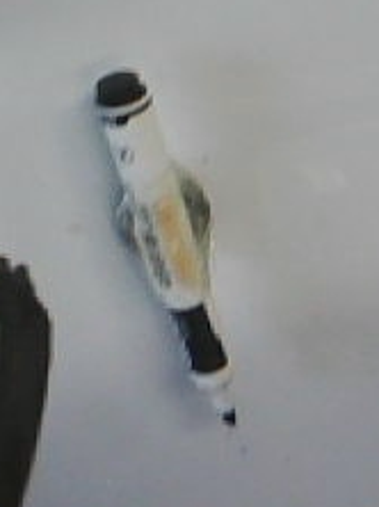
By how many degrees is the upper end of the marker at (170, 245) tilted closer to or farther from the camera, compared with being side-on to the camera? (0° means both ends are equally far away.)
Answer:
Closer by 35 degrees
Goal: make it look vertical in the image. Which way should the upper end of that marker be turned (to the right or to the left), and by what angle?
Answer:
Turn it right by 18 degrees
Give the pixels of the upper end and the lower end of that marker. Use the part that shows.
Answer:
(115, 72) and (228, 427)
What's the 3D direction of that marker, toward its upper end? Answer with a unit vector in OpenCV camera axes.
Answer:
[-0.25, -0.79, -0.56]
